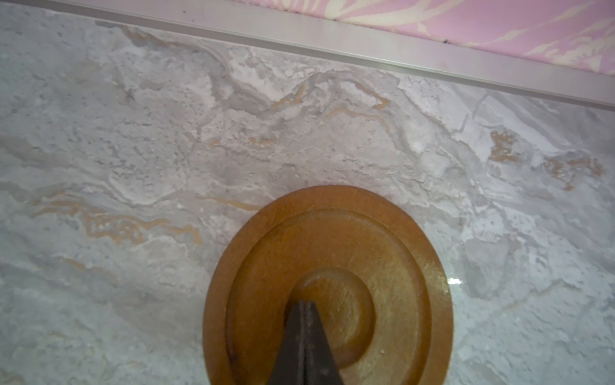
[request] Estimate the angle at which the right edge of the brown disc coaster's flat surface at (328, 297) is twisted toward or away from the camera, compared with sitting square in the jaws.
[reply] away from the camera by 3 degrees
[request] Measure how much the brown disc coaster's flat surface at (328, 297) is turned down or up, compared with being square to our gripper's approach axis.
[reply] up by 31 degrees
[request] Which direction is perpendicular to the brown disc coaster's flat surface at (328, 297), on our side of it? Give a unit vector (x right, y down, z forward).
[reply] x=0.06, y=-0.05, z=-1.00
